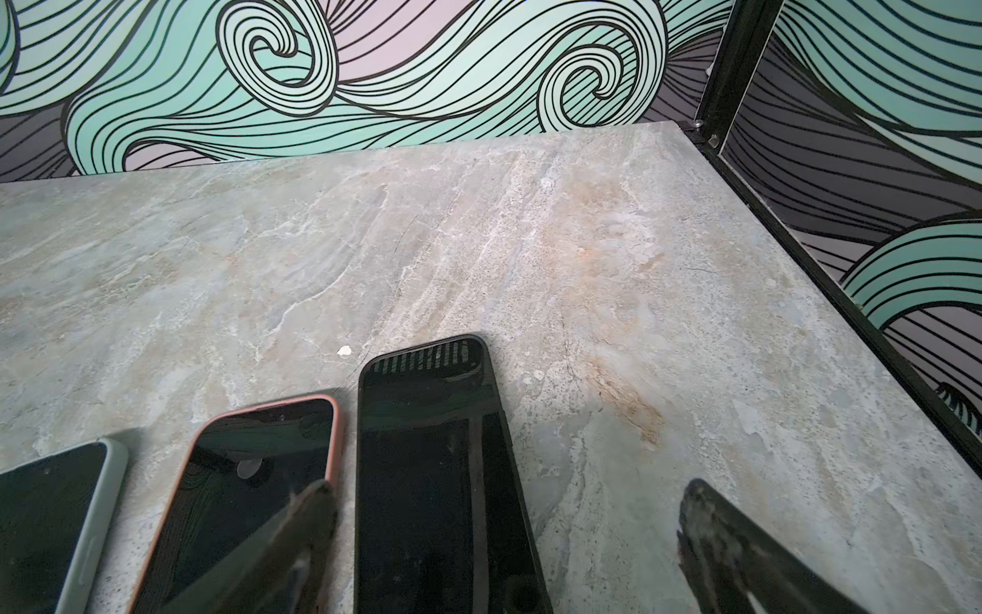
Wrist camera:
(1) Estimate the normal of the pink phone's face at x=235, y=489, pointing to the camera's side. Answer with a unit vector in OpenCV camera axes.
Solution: (-0.09, -0.64, -0.77)
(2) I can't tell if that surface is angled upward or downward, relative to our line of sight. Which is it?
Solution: up
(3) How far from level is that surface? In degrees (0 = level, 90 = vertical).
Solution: 1°
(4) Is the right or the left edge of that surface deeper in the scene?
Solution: left
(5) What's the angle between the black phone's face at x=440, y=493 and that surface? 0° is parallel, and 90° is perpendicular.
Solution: 0°
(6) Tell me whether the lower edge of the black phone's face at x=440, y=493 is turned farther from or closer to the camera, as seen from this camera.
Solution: closer
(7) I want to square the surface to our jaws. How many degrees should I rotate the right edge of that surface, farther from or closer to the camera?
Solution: turn it farther from the camera by 4°
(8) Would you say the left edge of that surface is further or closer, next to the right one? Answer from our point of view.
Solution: further
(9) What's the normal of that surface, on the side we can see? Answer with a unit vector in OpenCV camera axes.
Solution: (-0.09, -0.64, -0.77)
